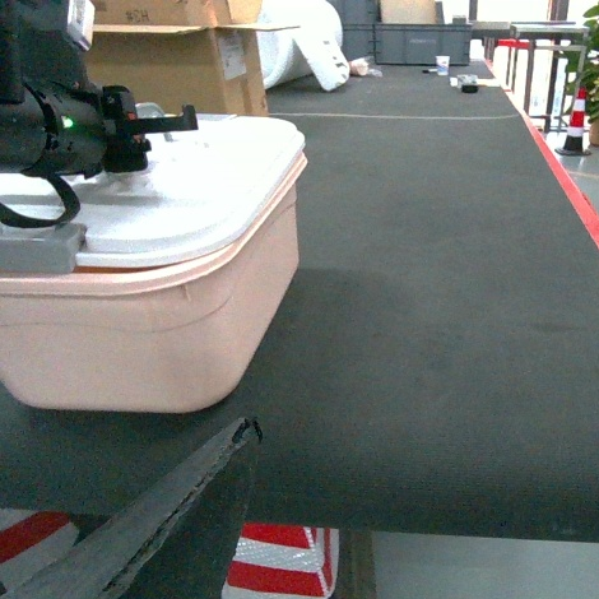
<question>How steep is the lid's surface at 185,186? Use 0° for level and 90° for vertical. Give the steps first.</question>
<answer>Normal (right, down, forward): x=-0.09, y=-0.86, z=-0.50
Up: x=-0.11, y=-0.87, z=-0.48
Result: 2 degrees</answer>
